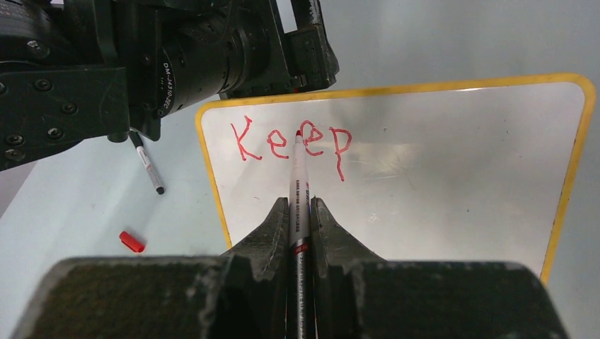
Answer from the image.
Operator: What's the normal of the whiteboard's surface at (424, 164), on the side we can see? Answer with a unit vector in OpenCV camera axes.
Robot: x=-0.19, y=0.34, z=-0.92
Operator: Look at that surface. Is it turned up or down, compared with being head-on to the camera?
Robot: down
